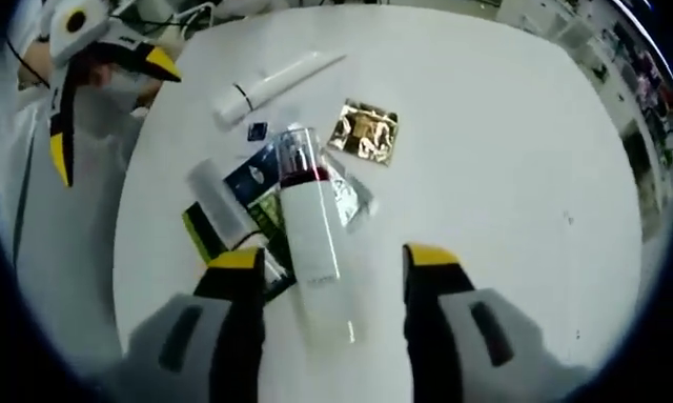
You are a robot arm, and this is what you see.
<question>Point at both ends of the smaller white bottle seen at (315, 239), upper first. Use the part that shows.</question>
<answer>(297, 129) and (340, 345)</answer>
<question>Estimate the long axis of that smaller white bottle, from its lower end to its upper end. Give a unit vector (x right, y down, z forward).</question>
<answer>(-0.21, -0.95, 0.23)</answer>
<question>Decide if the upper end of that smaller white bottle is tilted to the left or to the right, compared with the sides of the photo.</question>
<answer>to the left</answer>
